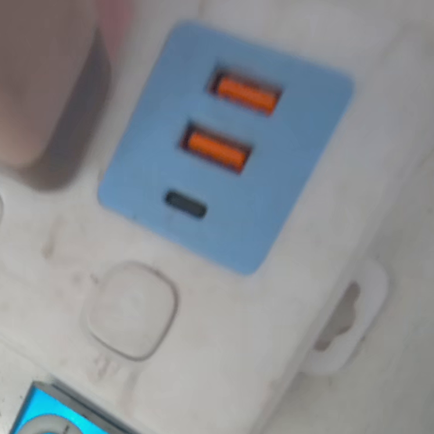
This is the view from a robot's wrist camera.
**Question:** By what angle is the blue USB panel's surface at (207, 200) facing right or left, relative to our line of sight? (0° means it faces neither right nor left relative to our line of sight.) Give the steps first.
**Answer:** Normal (right, down, forward): [0.08, -0.32, -0.94]
Result: Right by 3°.

